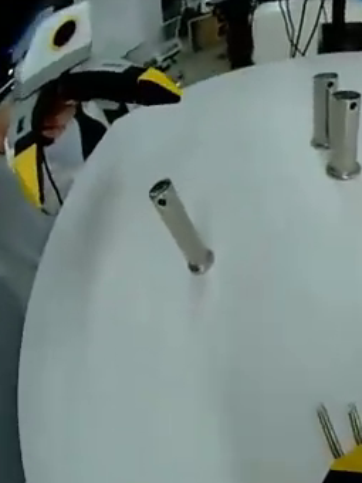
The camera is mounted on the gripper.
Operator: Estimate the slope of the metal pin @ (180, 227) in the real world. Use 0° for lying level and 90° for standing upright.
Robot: 89 deg
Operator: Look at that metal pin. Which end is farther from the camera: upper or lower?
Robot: Lower
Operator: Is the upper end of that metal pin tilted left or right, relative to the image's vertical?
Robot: Left
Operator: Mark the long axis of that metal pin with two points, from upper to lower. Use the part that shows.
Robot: (157, 183) and (206, 270)
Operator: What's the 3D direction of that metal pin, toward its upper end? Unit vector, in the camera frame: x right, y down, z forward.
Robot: [-0.45, -0.64, -0.62]
